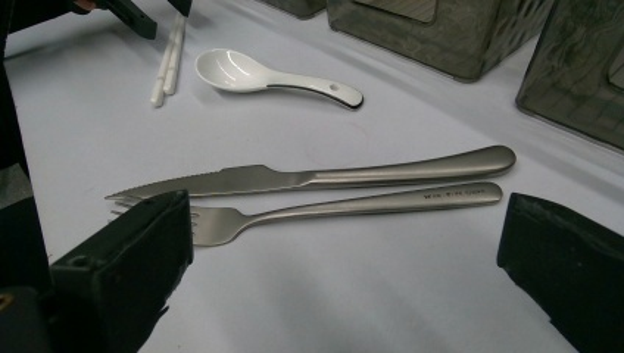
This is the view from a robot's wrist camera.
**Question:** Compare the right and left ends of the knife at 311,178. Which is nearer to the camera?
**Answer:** Right

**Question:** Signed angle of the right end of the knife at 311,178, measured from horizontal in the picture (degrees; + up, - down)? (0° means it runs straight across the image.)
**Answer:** 3

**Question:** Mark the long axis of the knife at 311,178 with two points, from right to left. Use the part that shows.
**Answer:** 516,168 and 106,189

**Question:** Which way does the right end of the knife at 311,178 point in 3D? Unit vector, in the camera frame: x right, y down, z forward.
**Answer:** x=0.98, y=-0.05, z=-0.17

